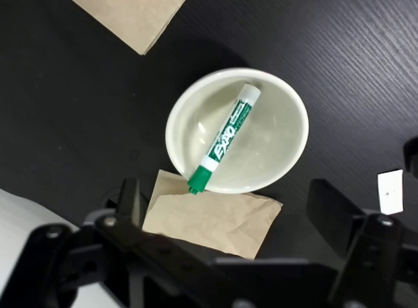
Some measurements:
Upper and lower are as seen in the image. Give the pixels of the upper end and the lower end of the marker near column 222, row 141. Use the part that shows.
column 254, row 86 and column 191, row 193
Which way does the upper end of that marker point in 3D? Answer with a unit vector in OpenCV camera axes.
x=0.50, y=-0.86, z=0.09
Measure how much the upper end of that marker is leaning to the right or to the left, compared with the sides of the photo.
right by 30 deg
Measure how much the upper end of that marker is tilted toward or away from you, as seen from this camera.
away by 9 deg
